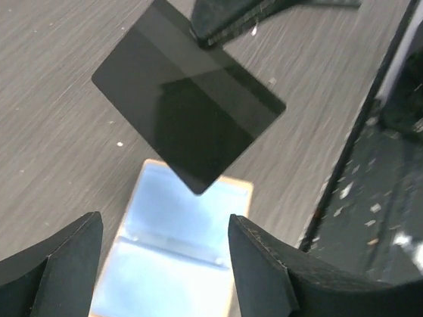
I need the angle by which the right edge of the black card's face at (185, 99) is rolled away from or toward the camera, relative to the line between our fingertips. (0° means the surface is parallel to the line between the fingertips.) 23 deg toward
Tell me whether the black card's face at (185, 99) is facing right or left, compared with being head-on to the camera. left
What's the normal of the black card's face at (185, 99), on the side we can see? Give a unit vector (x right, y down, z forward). [-0.27, -0.14, -0.95]
